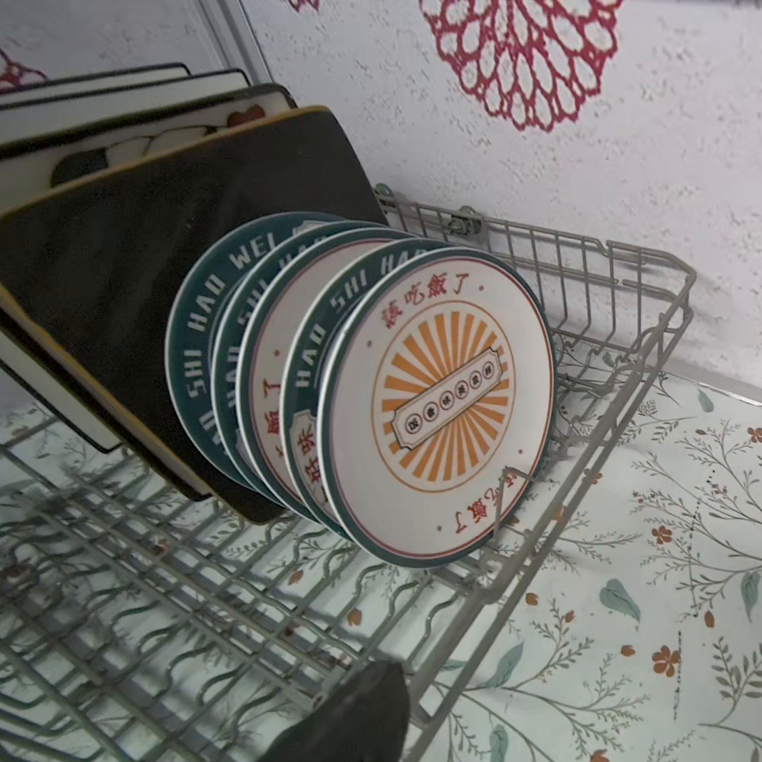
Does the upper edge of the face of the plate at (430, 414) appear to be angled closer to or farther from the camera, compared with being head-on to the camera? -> closer to the camera
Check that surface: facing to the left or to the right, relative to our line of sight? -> to the right
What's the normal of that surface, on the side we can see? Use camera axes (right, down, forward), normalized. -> [0.61, 0.15, -0.78]
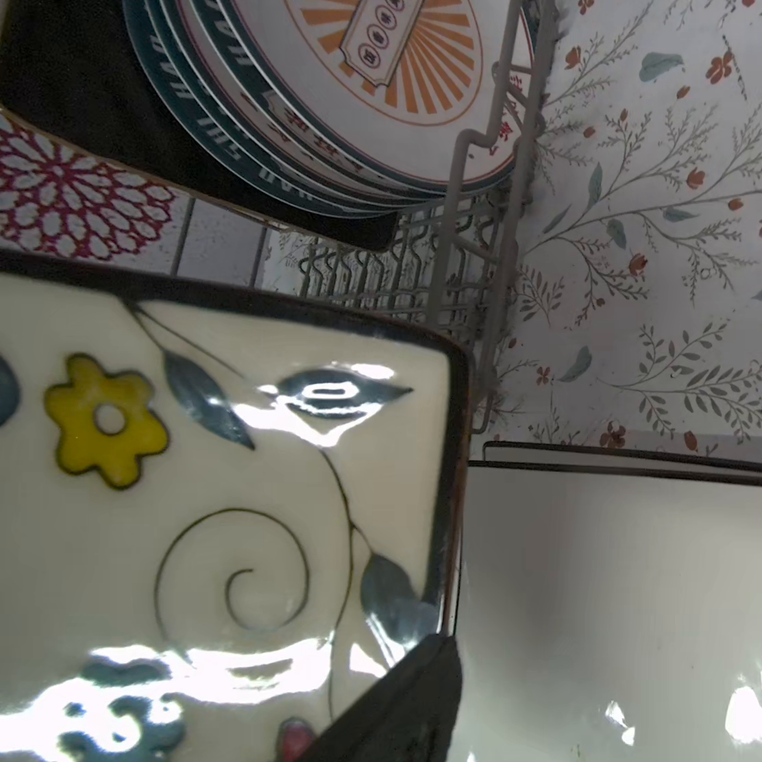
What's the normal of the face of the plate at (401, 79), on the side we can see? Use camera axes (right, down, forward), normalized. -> [0.29, -0.08, -0.95]
